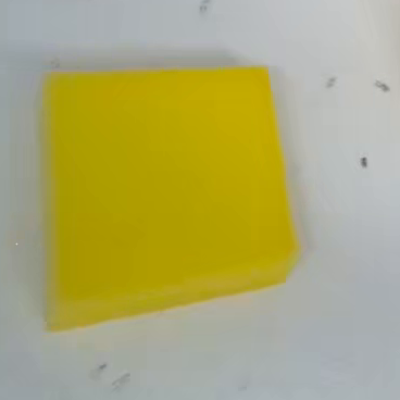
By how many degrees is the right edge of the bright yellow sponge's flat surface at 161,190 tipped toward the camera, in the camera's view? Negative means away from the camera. -7
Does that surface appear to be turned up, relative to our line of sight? Yes
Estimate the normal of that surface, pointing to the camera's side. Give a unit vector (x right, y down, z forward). x=0.14, y=-0.43, z=-0.89
